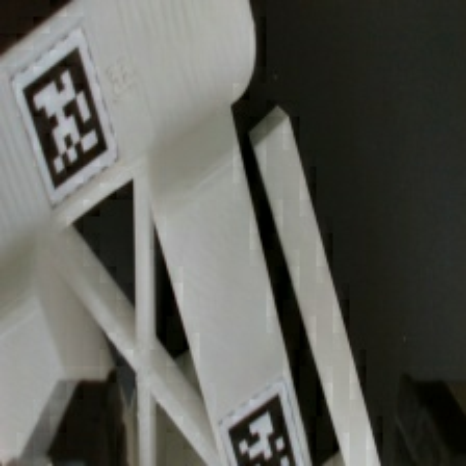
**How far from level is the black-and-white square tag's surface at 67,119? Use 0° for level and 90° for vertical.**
3°

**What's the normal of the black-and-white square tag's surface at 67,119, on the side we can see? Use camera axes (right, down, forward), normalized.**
x=0.06, y=0.27, z=-0.96

